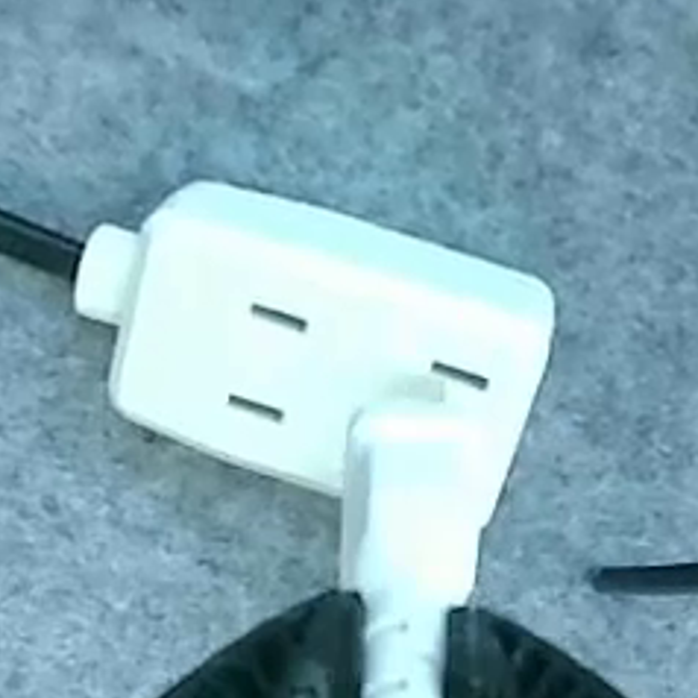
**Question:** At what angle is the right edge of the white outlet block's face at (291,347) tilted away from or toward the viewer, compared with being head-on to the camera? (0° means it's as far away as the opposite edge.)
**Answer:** 12° toward

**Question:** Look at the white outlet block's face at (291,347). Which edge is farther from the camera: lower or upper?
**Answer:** Lower

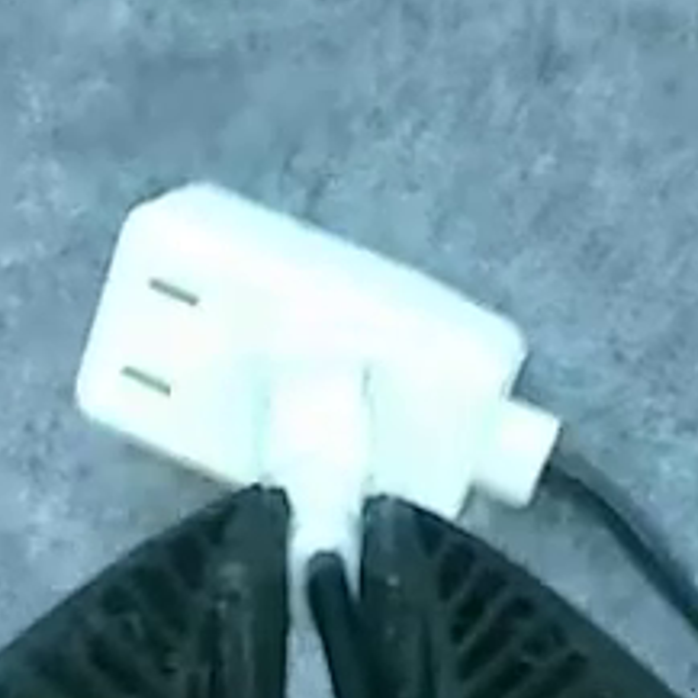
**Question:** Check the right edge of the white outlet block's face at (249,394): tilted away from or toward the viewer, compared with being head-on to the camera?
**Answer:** Toward

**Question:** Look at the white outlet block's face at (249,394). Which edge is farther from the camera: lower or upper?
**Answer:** Lower

